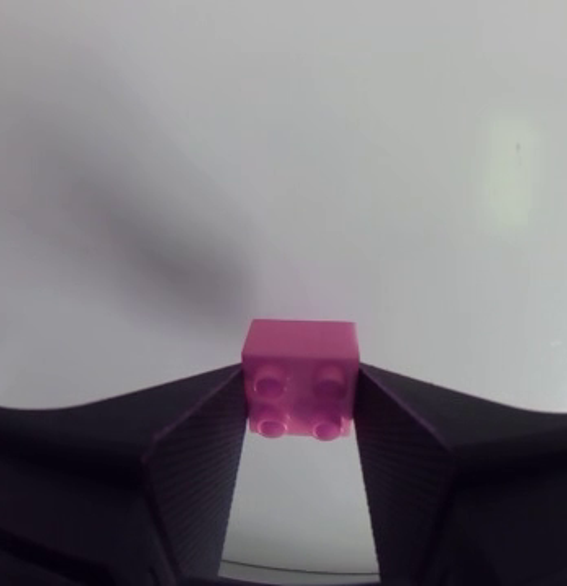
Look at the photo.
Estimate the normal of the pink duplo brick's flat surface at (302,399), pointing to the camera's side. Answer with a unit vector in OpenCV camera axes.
x=-0.09, y=0.27, z=-0.96
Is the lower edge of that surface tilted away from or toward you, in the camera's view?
away
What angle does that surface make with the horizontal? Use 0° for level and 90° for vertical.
3 deg
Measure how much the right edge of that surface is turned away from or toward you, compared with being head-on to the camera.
3 deg toward
